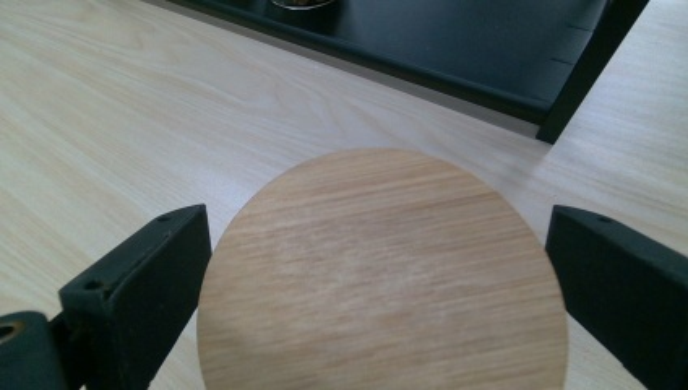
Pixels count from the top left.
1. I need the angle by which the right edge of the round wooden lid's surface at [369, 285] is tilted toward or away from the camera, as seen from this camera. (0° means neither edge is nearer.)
1° toward the camera
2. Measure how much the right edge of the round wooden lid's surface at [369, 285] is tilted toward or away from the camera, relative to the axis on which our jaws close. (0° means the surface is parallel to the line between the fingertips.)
5° toward the camera
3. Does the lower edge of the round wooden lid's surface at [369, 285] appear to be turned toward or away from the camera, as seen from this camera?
toward the camera
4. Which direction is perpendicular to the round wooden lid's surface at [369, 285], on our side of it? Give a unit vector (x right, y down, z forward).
[-0.08, -0.52, -0.85]
